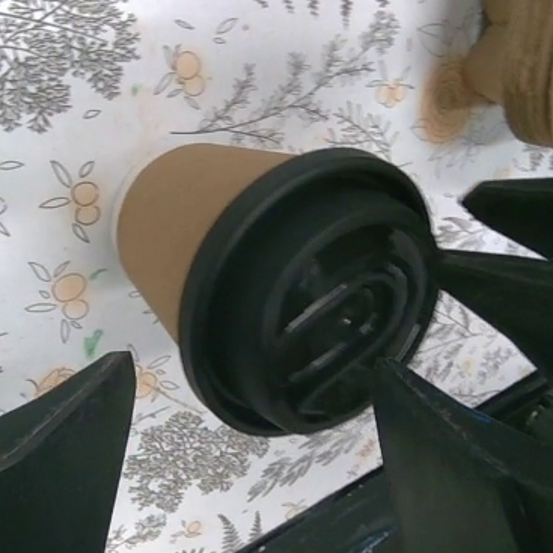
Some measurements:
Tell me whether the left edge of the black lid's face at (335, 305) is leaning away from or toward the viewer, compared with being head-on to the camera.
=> Toward.
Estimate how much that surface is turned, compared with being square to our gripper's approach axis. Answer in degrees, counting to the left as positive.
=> -39
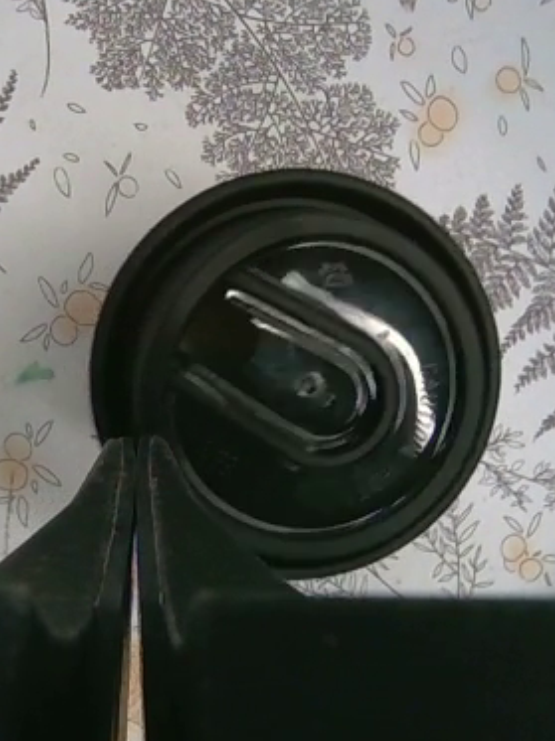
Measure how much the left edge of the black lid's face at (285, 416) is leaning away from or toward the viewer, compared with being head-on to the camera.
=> 16° toward.
